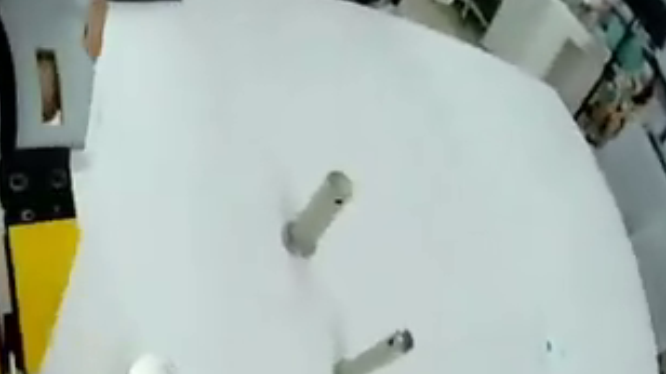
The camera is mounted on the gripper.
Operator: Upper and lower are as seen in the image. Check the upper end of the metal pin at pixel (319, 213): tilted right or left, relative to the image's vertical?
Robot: Right
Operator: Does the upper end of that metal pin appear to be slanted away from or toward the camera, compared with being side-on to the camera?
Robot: Toward the camera
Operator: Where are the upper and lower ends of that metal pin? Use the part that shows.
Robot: (345, 174) and (290, 250)
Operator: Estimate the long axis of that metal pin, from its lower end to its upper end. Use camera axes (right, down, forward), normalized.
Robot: (0.47, -0.61, -0.64)
